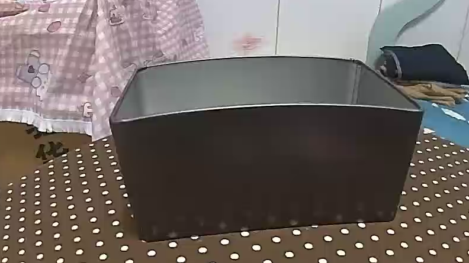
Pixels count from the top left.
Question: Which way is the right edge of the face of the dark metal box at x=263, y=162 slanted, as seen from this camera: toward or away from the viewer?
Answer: Away from the viewer

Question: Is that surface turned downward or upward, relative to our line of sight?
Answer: Downward

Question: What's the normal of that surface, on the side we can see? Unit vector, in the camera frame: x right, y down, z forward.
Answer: [0.10, 0.43, -0.90]

